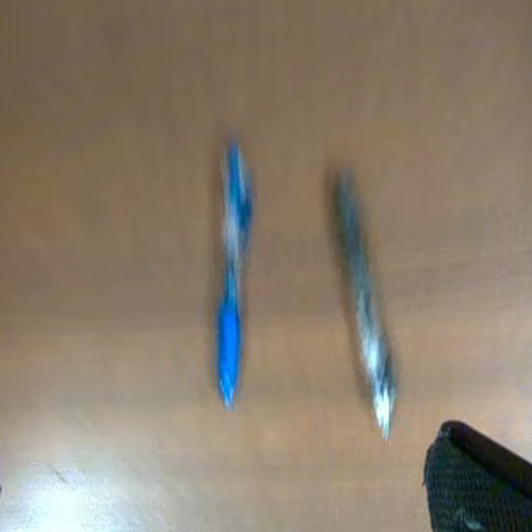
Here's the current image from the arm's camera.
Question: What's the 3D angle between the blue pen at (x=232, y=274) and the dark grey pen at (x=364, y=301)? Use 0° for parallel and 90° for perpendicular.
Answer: 15 degrees

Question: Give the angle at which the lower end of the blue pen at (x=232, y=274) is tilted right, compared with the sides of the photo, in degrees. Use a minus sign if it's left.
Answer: -3

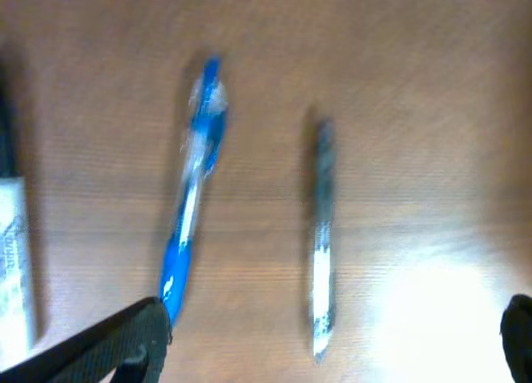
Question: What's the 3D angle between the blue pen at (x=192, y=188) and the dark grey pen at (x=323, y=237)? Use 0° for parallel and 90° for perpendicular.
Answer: 15 degrees

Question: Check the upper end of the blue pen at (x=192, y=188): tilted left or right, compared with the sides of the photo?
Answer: Right

